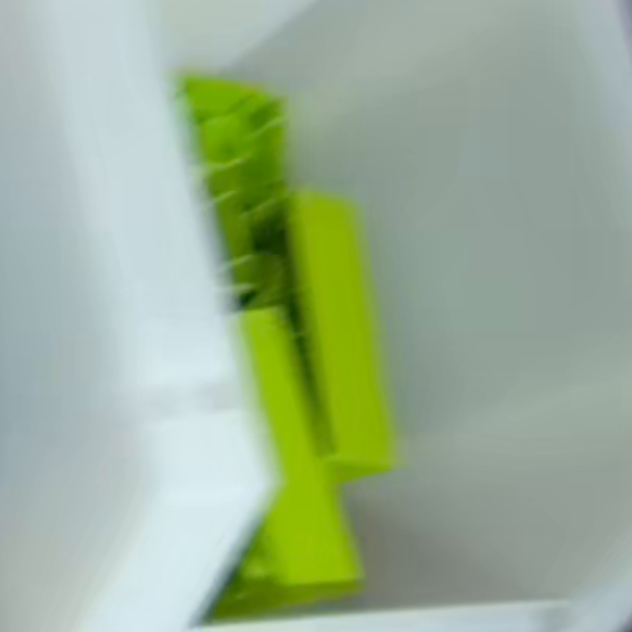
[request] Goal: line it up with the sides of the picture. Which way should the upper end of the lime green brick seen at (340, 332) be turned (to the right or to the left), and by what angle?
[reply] turn it 9° right
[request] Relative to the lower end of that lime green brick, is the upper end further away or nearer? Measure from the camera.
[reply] further away
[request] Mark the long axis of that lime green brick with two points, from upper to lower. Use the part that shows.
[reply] (317, 186) and (362, 477)
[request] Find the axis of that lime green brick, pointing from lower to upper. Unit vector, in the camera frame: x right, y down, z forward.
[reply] (-0.17, -0.92, 0.35)
